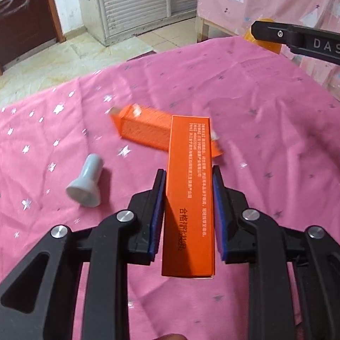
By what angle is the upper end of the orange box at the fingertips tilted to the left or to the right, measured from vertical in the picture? 0°
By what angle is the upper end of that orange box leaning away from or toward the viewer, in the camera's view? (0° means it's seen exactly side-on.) Away by 24°
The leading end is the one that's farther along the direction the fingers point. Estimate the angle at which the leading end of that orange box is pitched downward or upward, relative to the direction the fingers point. Up by 34°
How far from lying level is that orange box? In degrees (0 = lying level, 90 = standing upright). 2°
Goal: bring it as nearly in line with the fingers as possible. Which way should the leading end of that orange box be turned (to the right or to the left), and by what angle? Turn it left by 1°
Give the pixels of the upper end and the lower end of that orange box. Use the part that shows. (190, 116) and (188, 277)
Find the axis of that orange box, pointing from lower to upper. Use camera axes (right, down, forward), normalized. x=0.06, y=-0.88, z=0.46
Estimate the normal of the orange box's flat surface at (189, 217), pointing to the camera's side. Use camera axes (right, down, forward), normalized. x=-0.02, y=-0.48, z=-0.88
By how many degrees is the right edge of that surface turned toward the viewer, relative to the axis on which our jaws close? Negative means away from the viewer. -2
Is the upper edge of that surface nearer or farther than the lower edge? Farther
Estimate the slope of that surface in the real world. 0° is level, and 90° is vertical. 2°
